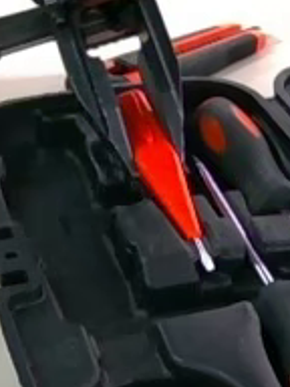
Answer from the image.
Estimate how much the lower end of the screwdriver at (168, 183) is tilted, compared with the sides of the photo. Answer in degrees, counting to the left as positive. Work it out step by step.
Ends: lower (208, 272); upper (126, 91)
Result: -24
